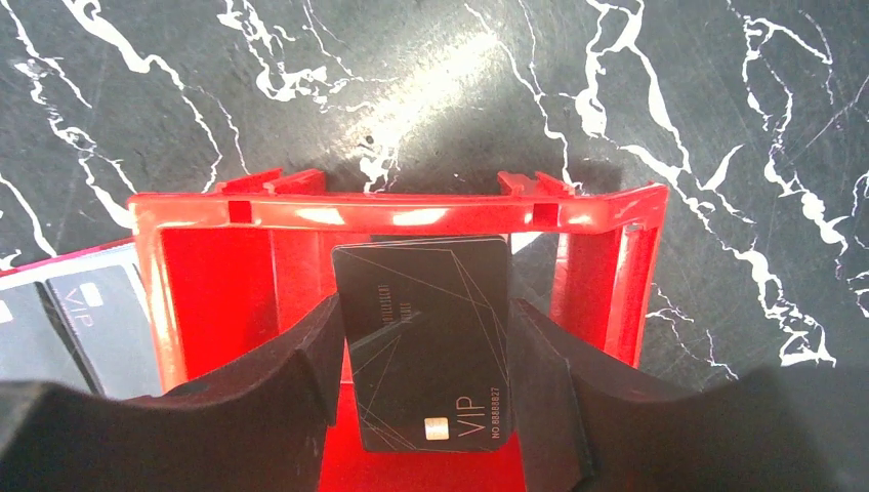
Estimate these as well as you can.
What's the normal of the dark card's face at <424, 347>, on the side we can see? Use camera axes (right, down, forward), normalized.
x=-0.02, y=0.38, z=-0.93

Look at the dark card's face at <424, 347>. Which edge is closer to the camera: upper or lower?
the upper edge

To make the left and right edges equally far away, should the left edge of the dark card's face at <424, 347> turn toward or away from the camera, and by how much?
turn it 2° toward the camera

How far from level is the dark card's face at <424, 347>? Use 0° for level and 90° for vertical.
7°

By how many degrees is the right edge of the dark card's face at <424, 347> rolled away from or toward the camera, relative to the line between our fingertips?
2° toward the camera

